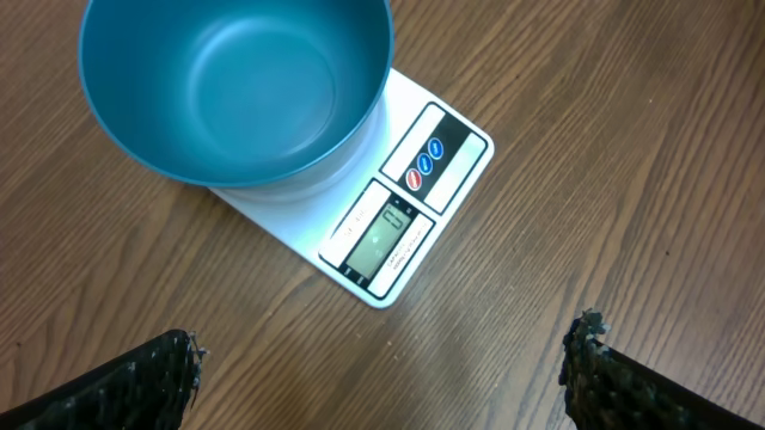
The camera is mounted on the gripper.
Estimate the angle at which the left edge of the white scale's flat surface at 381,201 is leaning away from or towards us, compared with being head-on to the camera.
Towards by 6 degrees

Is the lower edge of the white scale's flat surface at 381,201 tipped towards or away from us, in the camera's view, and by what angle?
Towards by 9 degrees

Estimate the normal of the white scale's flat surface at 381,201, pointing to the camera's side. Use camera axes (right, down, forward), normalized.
x=0.10, y=-0.13, z=-0.99

